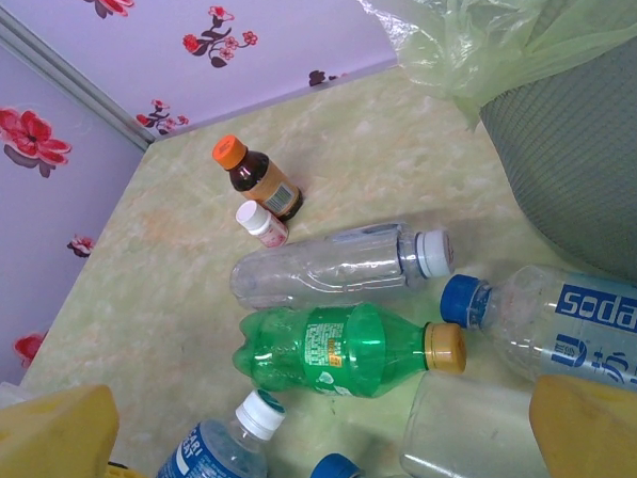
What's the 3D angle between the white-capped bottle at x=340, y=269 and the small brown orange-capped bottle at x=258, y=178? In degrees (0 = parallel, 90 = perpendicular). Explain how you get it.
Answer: Ends: right x=452, y=251; left x=231, y=287
Axis, left to right (right, down, forward): (0.86, -0.18, -0.47)
Other ends: right x=297, y=211; left x=217, y=143
Other axis, left to right: (0.64, 0.53, 0.55)
Result: 78 degrees
